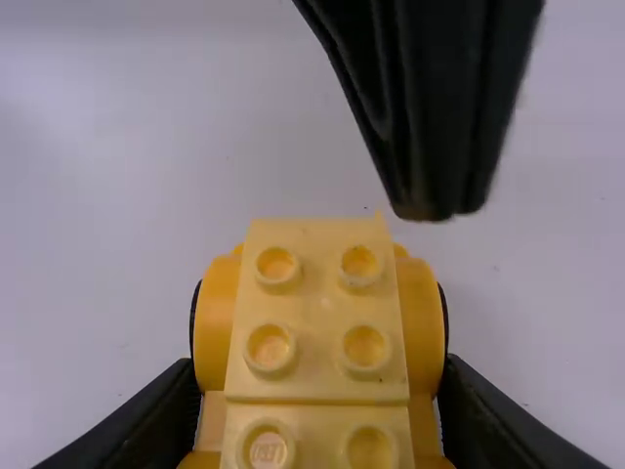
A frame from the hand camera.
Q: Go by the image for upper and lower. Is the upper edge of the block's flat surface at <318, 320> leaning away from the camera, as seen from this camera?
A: Yes.
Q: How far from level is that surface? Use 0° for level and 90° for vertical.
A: 1 deg.
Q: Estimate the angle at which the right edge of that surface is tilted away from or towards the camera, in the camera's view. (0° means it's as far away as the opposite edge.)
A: 0 deg.
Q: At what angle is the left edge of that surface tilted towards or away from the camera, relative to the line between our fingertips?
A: 0 deg.
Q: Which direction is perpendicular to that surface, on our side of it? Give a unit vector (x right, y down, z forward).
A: [-0.02, -0.56, -0.83]
